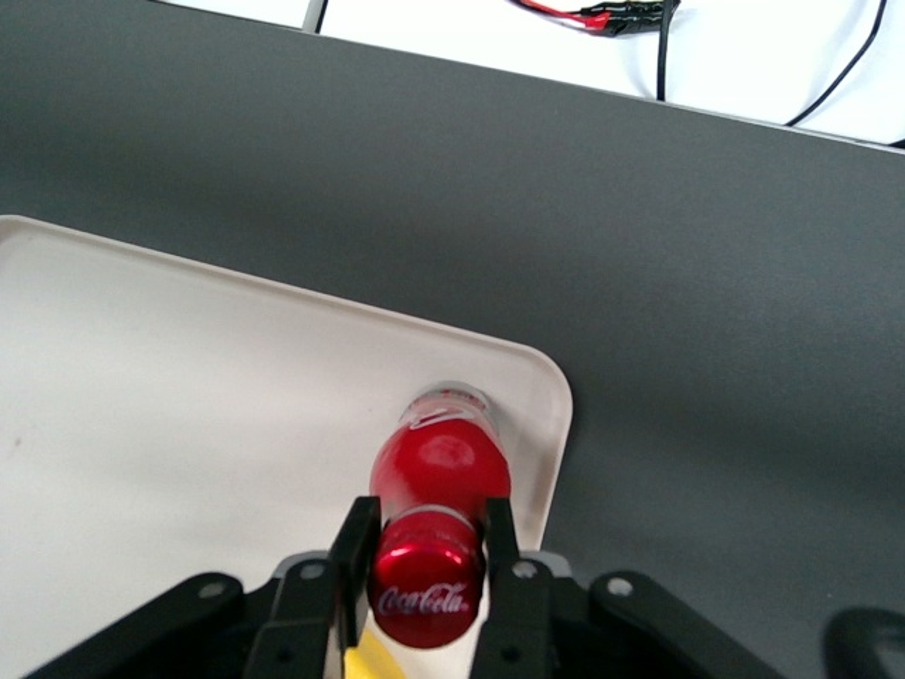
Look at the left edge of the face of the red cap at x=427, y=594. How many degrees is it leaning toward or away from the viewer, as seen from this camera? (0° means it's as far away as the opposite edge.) Away by 3°
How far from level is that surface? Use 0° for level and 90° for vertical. 19°
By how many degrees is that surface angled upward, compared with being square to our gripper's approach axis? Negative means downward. -5
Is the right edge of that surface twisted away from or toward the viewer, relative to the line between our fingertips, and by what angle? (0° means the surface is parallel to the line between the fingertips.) Away by 1°
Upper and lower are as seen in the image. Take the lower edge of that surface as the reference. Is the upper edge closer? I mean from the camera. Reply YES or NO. YES
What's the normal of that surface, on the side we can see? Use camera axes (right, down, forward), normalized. x=0.00, y=0.20, z=-0.98
